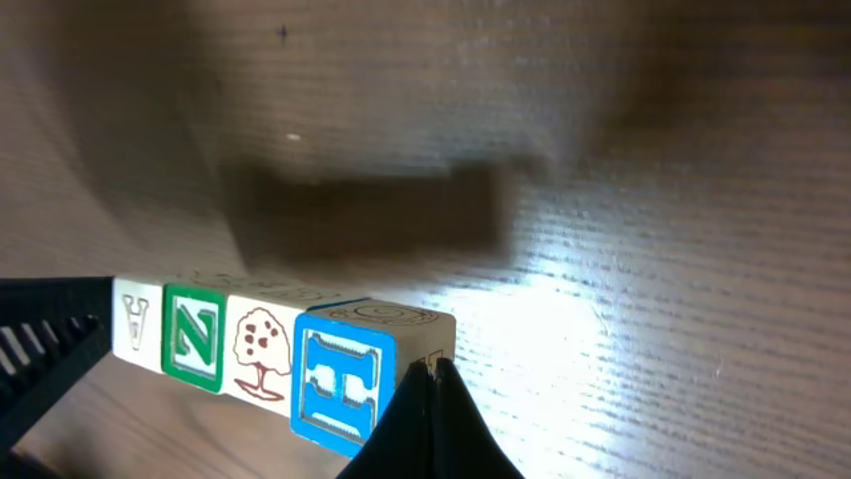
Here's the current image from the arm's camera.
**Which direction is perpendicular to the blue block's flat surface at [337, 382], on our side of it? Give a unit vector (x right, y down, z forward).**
[-0.47, 0.01, -0.88]

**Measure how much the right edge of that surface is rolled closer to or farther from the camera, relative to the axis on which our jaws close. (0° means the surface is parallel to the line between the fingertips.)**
closer by 28 degrees

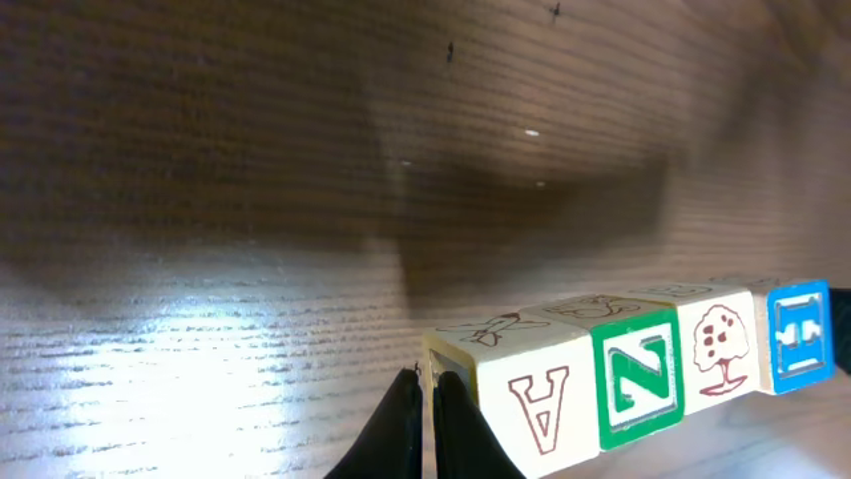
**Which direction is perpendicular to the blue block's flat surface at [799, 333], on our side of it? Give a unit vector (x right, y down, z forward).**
[0.39, -0.02, -0.92]

